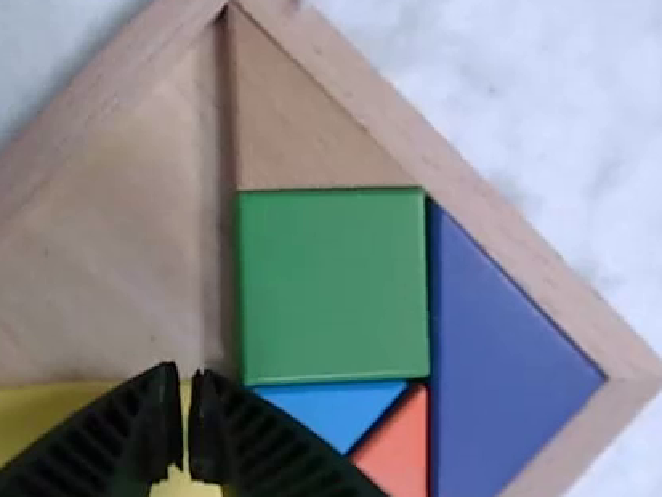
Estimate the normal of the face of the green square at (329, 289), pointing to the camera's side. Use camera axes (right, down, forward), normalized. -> [0.24, -0.07, -0.97]
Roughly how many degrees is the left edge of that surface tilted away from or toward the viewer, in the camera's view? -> 14° toward the viewer
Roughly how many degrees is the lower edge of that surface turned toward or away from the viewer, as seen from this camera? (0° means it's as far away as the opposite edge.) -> 1° toward the viewer
